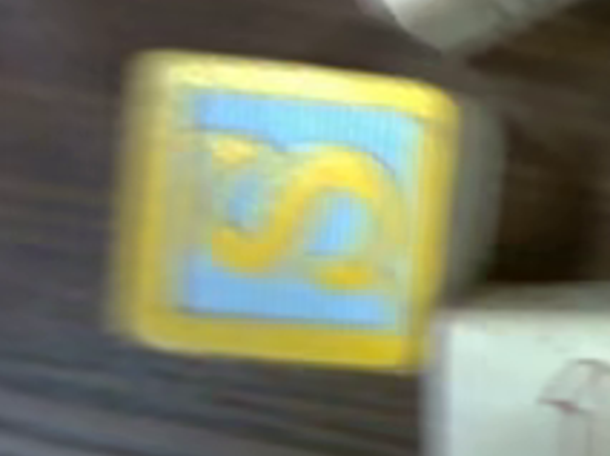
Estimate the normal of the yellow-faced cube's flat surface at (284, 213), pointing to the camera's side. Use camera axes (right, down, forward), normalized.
x=-0.35, y=0.08, z=-0.94

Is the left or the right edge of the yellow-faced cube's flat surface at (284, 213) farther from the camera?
the left edge

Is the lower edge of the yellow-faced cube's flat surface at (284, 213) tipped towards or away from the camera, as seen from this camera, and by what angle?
away from the camera by 4 degrees

